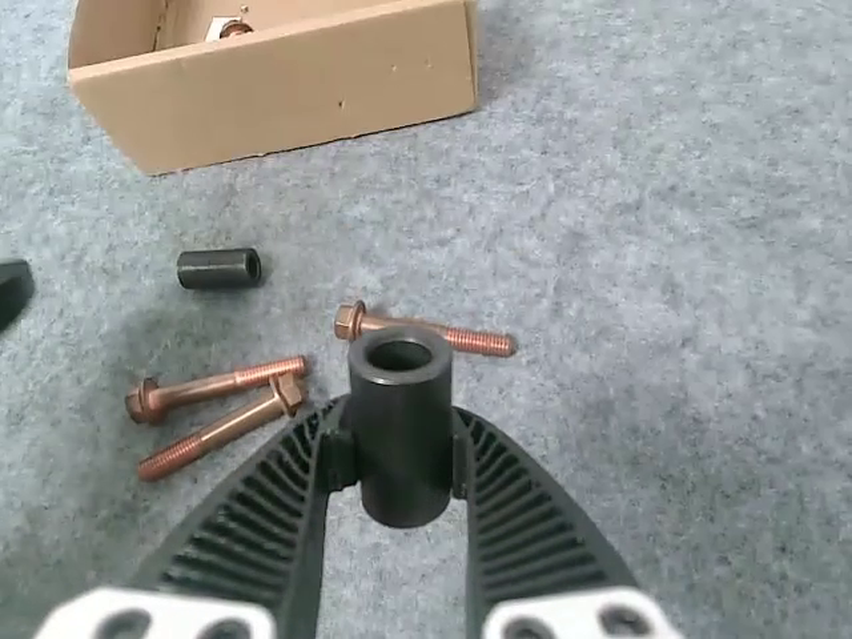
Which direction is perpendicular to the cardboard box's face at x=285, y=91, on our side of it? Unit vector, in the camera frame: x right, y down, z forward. [0.11, 0.88, -0.46]
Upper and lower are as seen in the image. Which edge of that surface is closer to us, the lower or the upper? the upper edge
